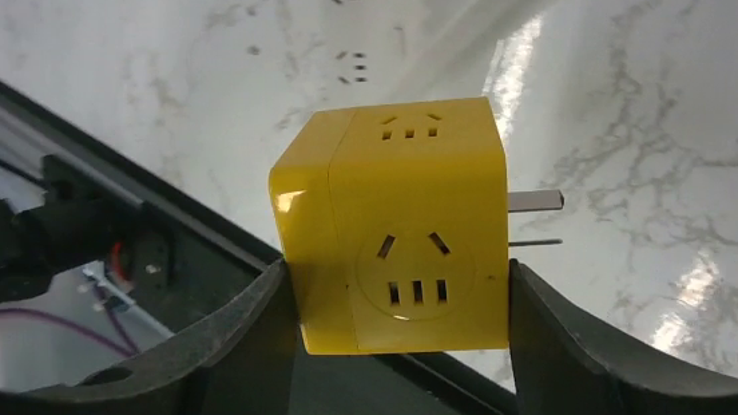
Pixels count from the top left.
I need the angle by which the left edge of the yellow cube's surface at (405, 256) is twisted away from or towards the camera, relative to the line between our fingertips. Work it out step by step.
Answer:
Normal (right, down, forward): (-0.13, 0.36, -0.92)
Line between the fingertips: (1.00, -0.01, -0.08)
Result: Away from the camera by 3°.
